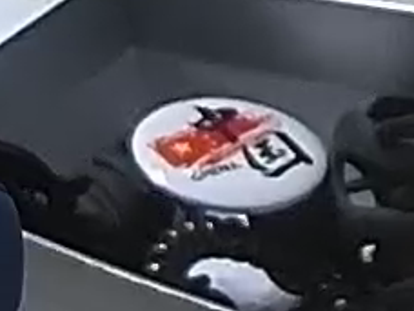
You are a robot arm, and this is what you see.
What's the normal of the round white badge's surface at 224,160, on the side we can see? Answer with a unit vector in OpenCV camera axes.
x=0.02, y=-0.79, z=-0.62

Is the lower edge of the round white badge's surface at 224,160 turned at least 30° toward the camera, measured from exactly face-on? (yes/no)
Yes.

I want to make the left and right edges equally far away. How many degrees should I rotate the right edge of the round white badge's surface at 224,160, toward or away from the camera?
Turn it toward the camera by 2°.

